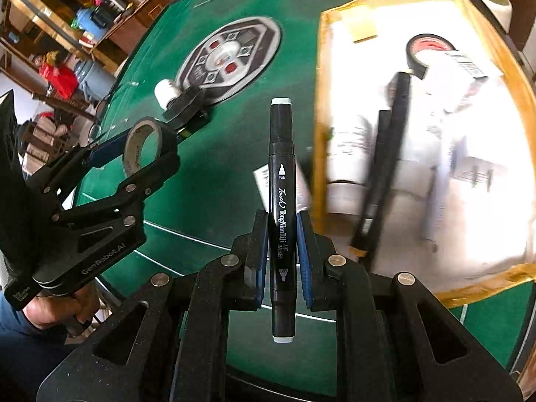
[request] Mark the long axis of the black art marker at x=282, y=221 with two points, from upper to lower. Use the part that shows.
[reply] x=281, y=97 and x=284, y=343
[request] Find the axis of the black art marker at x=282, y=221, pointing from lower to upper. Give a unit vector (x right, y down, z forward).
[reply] (0.00, -1.00, 0.06)
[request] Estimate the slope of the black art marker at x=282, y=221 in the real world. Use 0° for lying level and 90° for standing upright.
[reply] 8 degrees
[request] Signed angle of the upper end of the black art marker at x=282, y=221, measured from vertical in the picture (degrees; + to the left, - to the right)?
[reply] 1
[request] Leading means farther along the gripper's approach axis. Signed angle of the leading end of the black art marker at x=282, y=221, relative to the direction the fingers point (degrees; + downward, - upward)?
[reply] -62
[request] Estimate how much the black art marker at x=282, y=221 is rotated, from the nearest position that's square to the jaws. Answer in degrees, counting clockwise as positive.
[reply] -1
